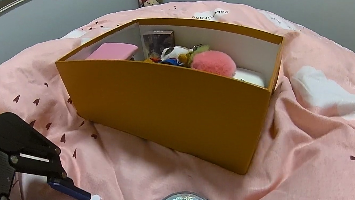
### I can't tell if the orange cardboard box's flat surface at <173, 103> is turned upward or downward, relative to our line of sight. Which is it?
Down.

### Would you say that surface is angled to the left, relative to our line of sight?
Yes.

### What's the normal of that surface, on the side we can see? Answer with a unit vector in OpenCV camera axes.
(-0.48, 0.52, -0.71)

